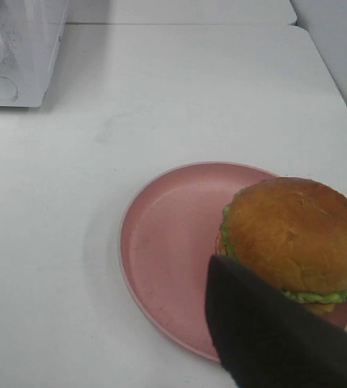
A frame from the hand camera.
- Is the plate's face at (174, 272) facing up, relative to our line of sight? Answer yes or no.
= Yes.
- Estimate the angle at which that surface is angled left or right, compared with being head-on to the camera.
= Right by 9 degrees.
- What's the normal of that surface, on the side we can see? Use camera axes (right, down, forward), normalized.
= [0.13, -0.60, -0.79]
